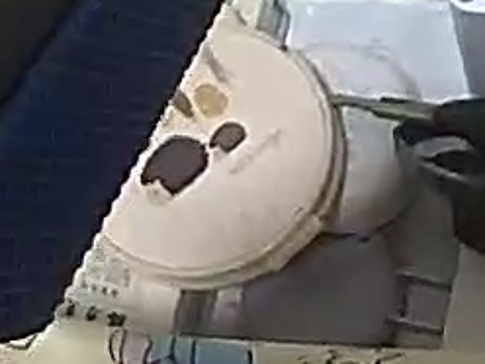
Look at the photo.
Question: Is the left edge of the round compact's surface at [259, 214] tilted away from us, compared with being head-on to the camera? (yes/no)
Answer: Yes.

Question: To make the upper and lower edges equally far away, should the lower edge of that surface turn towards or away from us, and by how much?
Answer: Turn it away from us by 22°.

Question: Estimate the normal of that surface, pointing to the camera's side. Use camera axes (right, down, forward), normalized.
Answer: (-0.38, -0.38, -0.84)

